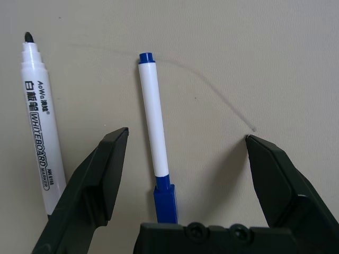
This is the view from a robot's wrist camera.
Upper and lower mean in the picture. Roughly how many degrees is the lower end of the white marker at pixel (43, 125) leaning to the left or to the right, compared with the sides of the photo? right by 10 degrees
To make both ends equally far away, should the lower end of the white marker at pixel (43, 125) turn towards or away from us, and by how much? turn it towards us by 8 degrees
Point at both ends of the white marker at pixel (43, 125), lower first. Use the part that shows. (58, 212) and (27, 32)
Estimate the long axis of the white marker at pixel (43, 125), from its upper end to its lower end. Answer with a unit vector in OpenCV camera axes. (0.05, 0.98, 0.18)
